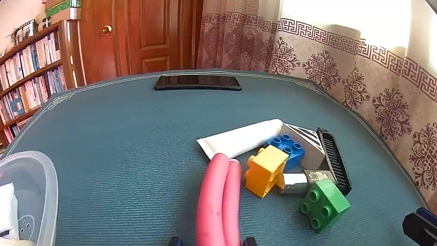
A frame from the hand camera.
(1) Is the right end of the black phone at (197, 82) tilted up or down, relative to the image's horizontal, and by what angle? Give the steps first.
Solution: Ends: right (241, 84); left (153, 83)
Result: 0°
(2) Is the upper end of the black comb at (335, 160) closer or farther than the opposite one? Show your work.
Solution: Ends: upper (321, 126); lower (346, 195)
Axis, lower to upper (right, down, forward): [0.17, -0.52, 0.84]
Result: Farther
